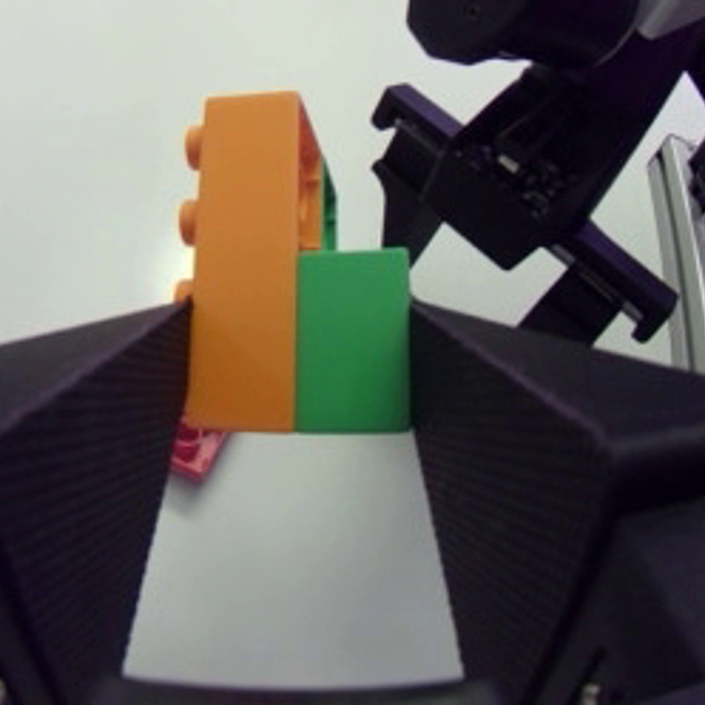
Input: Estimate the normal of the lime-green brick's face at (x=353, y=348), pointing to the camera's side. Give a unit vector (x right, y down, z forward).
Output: [-0.12, -0.06, -0.99]
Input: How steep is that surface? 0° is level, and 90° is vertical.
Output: 31°.
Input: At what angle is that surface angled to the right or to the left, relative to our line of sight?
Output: To the left by 7°.
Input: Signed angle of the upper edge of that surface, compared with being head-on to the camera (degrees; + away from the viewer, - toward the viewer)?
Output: 4
